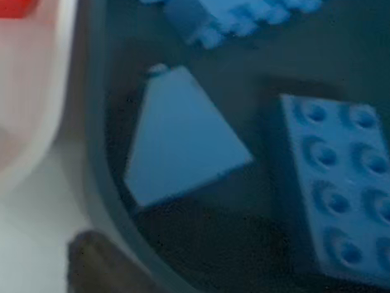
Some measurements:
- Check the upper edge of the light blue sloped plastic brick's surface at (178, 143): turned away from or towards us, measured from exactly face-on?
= Away from us
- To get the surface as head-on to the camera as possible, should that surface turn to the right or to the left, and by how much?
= Turn it 20 deg to the left
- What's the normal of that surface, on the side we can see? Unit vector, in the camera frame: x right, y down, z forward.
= x=0.34, y=-0.27, z=-0.90
